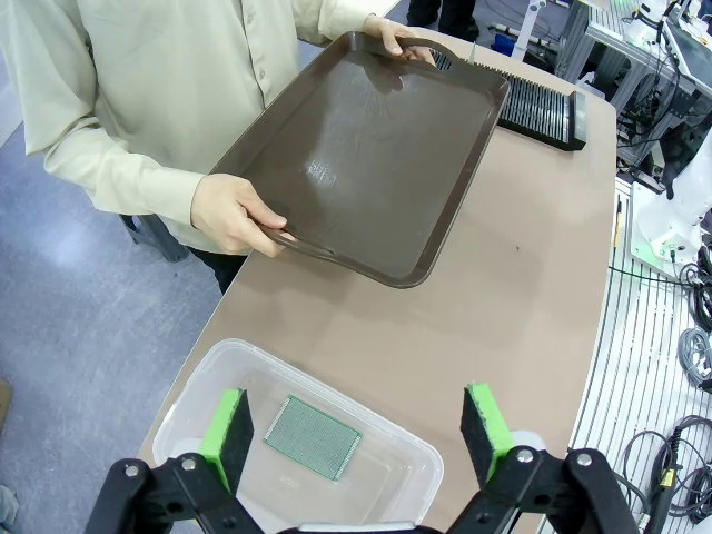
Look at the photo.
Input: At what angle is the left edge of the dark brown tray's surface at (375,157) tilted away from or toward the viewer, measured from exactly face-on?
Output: Away by 2 deg
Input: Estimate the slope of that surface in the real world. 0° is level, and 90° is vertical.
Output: 5 deg
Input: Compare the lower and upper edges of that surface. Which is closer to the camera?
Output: Lower
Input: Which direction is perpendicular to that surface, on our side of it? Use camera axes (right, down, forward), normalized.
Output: (-0.06, -0.41, -0.91)
